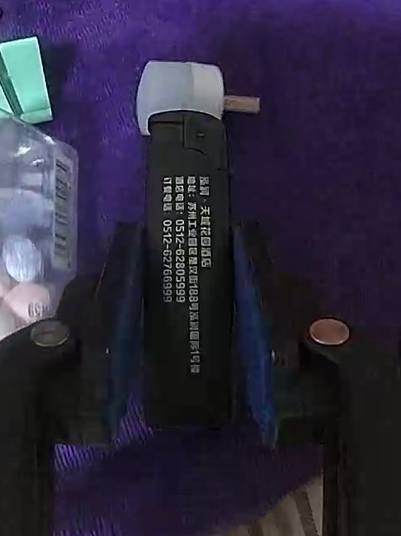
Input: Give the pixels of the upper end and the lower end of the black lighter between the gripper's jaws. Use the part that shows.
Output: <186, 111> and <187, 427>
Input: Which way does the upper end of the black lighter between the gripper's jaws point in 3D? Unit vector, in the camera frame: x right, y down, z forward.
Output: [-0.01, -0.98, 0.18]
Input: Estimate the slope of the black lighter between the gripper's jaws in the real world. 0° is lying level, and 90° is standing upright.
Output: 1 deg.
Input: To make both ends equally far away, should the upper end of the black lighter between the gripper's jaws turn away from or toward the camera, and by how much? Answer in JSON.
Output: {"turn": "toward", "degrees": 11}
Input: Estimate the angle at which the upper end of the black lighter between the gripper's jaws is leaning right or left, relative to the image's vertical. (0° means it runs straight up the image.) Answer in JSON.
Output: {"direction": "none", "degrees": 0}
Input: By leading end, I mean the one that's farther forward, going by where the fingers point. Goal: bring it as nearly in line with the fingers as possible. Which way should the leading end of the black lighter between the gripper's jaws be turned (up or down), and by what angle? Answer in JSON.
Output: {"turn": "down", "degrees": 46}
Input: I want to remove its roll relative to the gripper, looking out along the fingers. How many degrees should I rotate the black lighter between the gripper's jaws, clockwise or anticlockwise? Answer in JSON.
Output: {"turn": "none", "degrees": 0}
